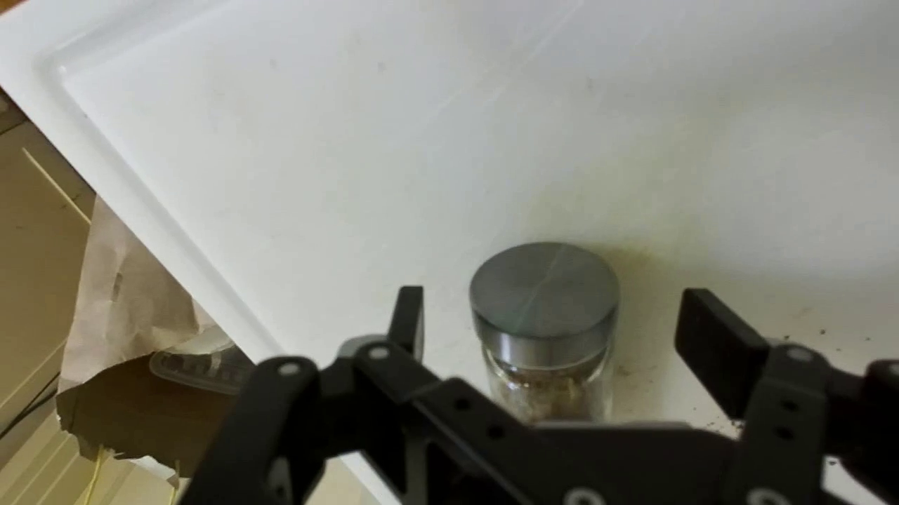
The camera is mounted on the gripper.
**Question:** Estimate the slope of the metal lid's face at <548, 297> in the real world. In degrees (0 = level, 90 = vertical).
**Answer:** 89 deg

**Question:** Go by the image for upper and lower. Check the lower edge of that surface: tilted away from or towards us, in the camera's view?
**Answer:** towards us

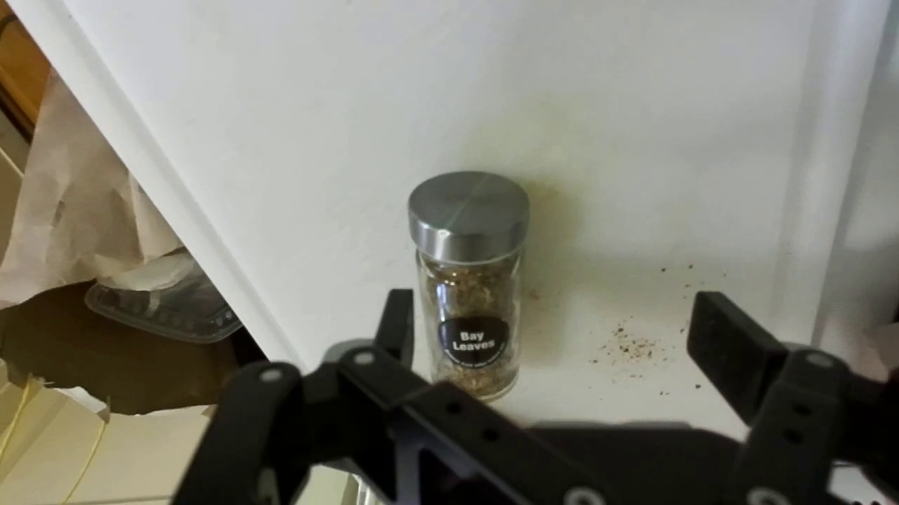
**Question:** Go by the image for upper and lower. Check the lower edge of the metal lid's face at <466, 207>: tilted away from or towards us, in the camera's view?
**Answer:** towards us

